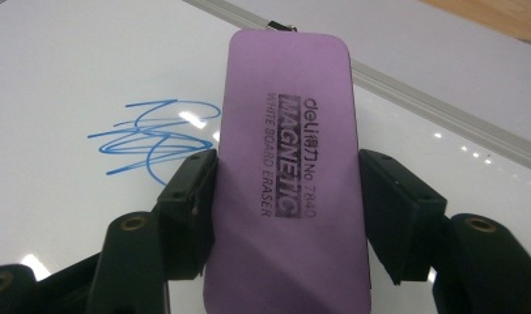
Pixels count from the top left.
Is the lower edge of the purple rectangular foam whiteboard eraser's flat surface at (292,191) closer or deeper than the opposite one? Closer.
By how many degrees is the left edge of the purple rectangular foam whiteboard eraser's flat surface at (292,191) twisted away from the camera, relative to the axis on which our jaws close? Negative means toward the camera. 1
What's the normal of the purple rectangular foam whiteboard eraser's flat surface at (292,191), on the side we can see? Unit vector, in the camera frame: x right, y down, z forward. x=0.01, y=-0.30, z=-0.95
